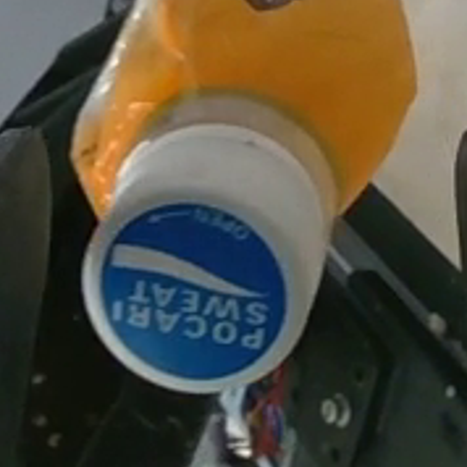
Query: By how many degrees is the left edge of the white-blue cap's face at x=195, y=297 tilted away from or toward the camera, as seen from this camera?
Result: 11 deg away from the camera.
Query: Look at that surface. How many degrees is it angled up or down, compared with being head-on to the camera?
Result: 26 deg down.
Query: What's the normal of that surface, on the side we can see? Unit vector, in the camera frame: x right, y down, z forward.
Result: [-0.14, 0.38, -0.91]
